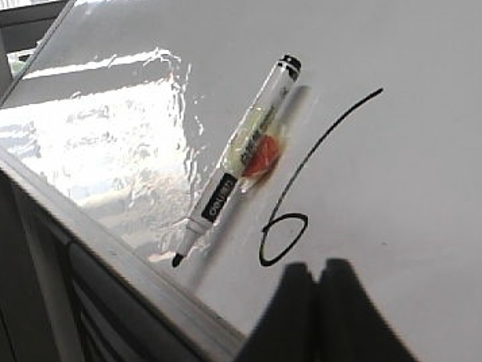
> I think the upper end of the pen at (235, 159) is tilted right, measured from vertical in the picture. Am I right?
yes
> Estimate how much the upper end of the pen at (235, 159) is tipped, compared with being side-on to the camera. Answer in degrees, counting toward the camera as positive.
-10
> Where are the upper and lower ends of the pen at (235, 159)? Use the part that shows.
(293, 57) and (173, 266)
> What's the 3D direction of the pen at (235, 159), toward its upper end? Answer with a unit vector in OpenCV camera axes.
(0.48, -0.86, 0.15)
